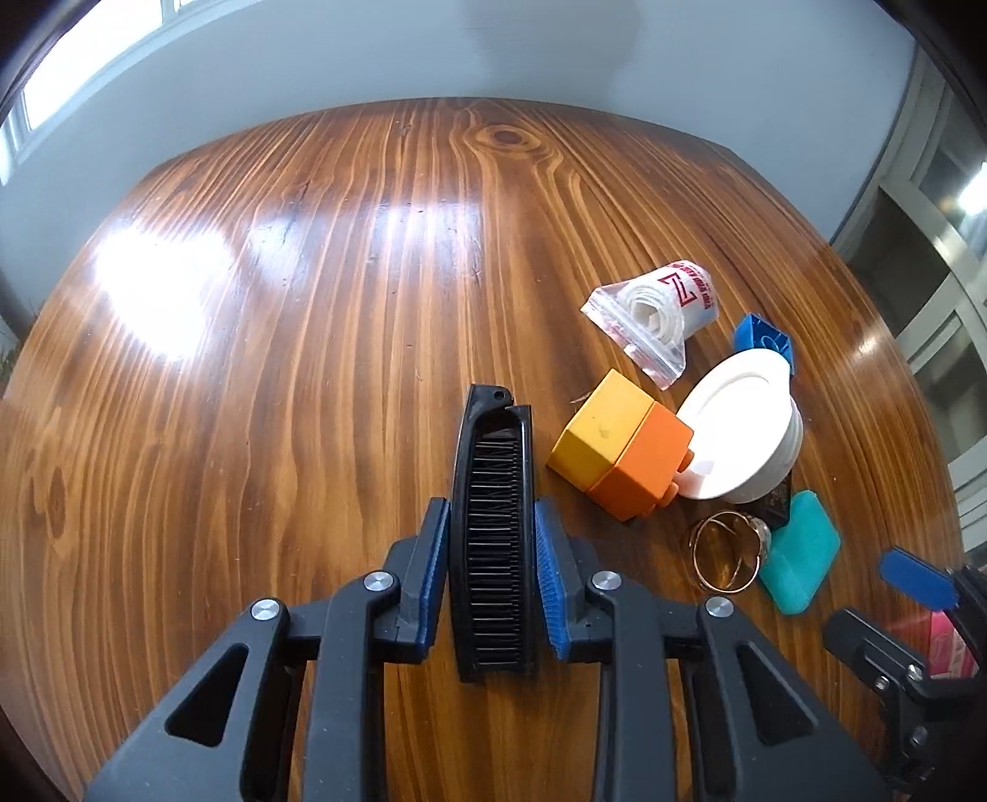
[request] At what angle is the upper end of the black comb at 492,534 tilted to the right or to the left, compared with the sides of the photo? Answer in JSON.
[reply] {"direction": "right", "degrees": 1}
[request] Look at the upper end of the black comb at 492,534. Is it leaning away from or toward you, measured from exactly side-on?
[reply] Away.
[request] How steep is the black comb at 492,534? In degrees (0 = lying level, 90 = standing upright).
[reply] 1°.
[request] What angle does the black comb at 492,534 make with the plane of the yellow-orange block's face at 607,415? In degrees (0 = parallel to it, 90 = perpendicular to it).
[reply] 0°.
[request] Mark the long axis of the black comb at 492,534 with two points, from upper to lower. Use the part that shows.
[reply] 493,385 and 490,681
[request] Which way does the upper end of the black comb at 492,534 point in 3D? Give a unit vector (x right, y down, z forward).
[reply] x=0.00, y=-0.87, z=0.49
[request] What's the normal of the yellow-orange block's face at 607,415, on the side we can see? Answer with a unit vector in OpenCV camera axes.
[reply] x=0.07, y=-0.49, z=-0.87
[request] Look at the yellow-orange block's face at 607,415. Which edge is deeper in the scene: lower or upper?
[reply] Upper.
